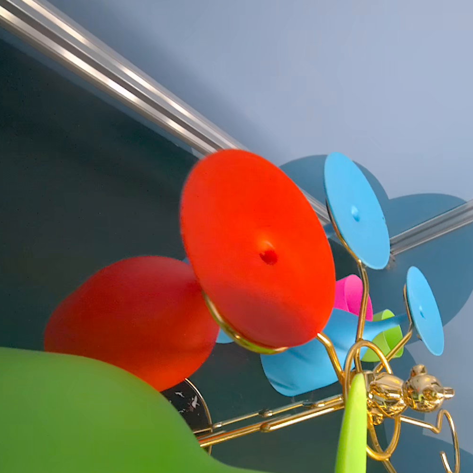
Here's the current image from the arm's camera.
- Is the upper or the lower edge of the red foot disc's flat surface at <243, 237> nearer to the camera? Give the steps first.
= Normal (right, down, forward): [0.54, -0.39, -0.75]
Result: lower
